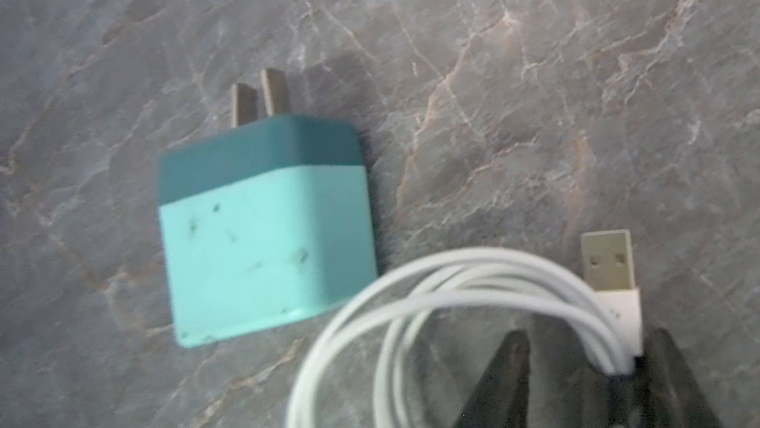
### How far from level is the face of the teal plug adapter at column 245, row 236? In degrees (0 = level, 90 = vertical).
2 deg.

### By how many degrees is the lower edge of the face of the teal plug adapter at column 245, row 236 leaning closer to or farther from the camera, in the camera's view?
7 deg farther.

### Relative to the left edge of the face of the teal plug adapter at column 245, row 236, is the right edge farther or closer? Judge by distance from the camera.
Closer.

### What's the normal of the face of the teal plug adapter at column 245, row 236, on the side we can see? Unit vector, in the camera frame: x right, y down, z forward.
x=-0.58, y=0.07, z=-0.81

